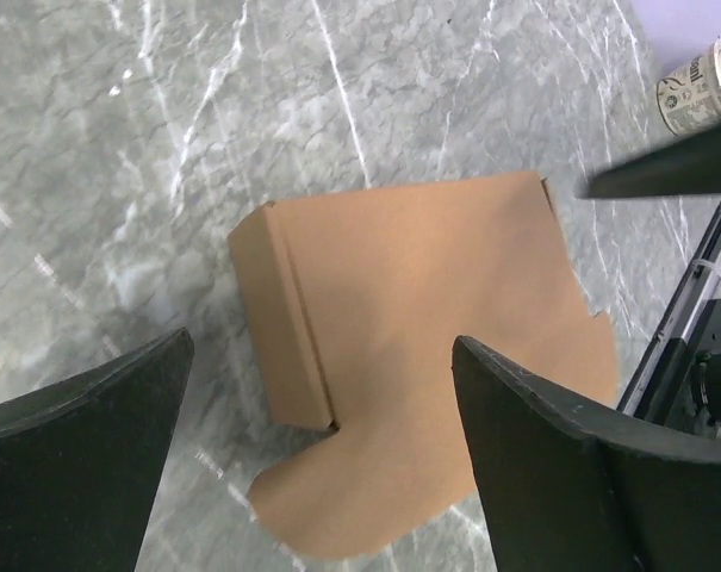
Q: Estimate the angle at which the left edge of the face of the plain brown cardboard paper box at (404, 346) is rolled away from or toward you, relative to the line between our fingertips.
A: 29 degrees toward
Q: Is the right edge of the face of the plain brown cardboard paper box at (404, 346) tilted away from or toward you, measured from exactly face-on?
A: away
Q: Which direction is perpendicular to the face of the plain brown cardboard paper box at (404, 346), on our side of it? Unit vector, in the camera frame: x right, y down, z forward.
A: x=0.52, y=-0.20, z=-0.83
